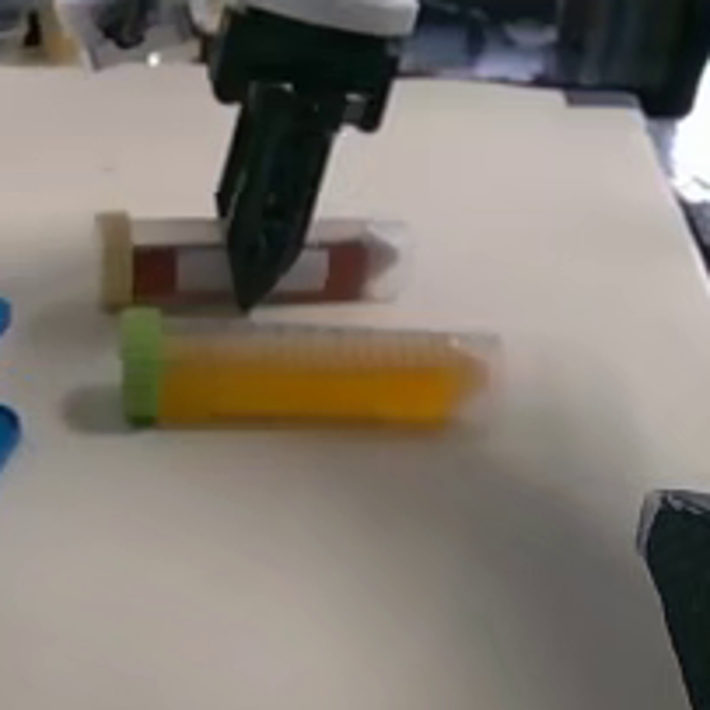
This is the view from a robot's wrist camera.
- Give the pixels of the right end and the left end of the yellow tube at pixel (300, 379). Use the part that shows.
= (490, 387) and (119, 370)
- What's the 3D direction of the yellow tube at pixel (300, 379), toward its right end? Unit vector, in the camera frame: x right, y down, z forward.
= (0.98, 0.05, 0.17)
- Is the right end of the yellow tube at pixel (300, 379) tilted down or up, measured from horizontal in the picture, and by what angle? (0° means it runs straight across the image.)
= Down by 3°
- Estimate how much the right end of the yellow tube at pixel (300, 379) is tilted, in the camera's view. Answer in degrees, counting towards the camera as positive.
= -8
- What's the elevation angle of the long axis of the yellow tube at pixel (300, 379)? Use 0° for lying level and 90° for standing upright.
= 3°
